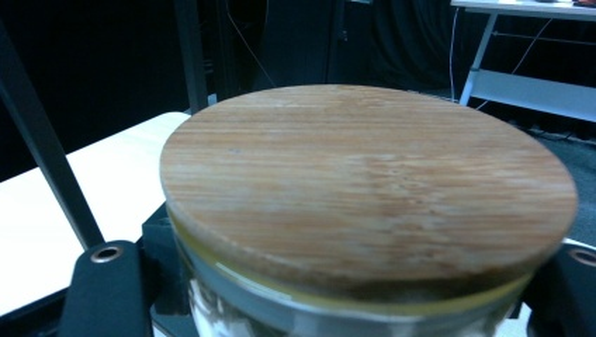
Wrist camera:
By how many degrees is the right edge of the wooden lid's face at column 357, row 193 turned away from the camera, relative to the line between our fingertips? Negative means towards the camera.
1

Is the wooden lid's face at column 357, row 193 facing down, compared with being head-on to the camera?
No.

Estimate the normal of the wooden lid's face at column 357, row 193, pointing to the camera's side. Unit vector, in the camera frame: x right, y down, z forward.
[0.03, -0.82, -0.57]

